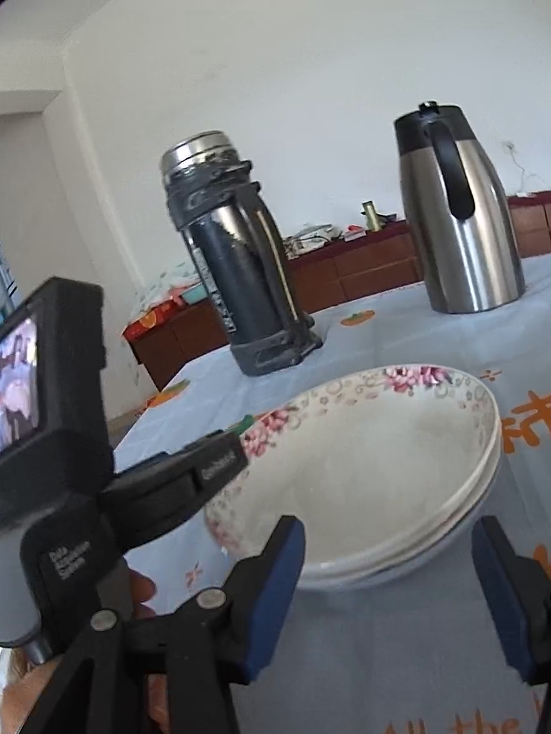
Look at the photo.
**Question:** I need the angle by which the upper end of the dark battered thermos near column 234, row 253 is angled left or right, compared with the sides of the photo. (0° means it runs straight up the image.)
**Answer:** 22 degrees left.

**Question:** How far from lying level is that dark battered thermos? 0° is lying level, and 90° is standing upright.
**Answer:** 88 degrees.

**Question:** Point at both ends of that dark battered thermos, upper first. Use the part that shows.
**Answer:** column 189, row 137 and column 285, row 370

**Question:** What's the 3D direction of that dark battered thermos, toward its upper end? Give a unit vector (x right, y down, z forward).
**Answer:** (-0.41, -0.86, -0.29)

